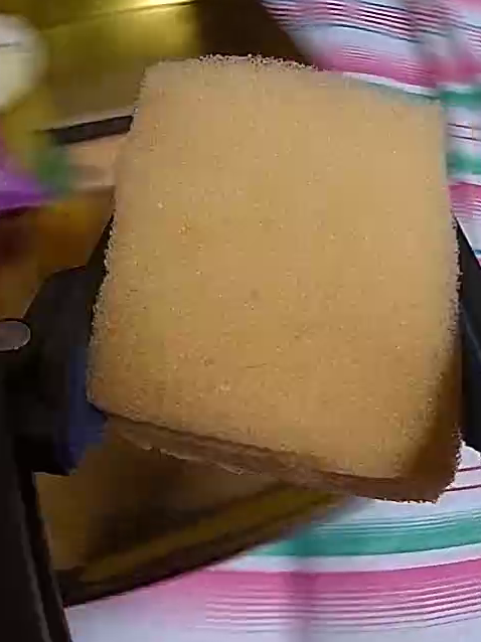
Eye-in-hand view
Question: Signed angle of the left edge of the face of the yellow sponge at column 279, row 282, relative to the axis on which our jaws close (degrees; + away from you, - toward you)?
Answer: -4

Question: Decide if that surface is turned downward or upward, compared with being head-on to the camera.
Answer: Up

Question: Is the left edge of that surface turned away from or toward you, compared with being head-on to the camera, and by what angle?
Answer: 5 deg toward

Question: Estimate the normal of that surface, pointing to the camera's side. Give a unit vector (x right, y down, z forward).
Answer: (0.02, -0.26, -0.96)

